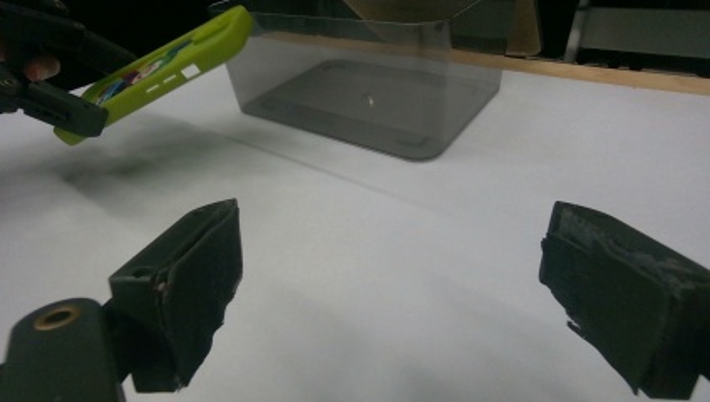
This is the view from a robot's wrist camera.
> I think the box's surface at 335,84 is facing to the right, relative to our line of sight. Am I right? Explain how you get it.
Normal (right, down, forward): x=-0.58, y=0.57, z=-0.59
Result: No.
